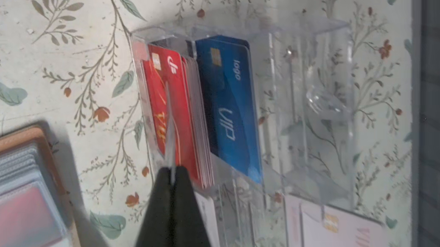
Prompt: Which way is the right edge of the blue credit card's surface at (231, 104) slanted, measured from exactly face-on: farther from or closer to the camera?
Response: closer

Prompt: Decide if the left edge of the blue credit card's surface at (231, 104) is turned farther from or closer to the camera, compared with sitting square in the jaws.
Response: farther

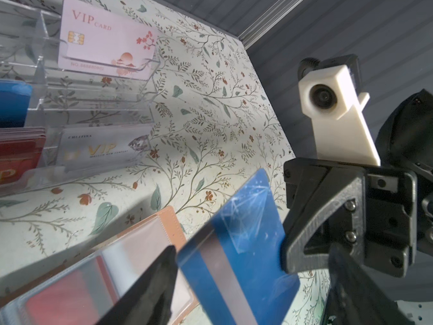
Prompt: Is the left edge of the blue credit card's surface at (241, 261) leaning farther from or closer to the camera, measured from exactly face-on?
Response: closer

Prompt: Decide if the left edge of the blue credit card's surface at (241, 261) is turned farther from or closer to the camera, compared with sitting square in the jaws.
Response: closer

